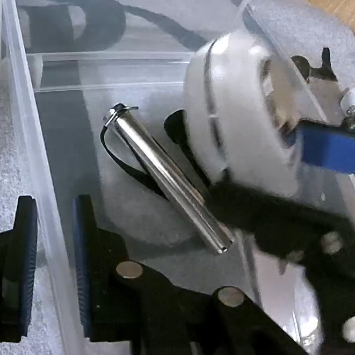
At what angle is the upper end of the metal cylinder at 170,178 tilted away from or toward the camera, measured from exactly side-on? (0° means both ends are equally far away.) 7° toward
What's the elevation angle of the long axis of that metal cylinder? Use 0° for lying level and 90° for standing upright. 7°
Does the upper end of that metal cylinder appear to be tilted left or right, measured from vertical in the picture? left
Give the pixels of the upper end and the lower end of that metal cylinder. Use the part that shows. 113,107 and 225,251
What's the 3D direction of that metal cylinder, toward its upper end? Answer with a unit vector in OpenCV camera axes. x=-0.62, y=-0.77, z=-0.12
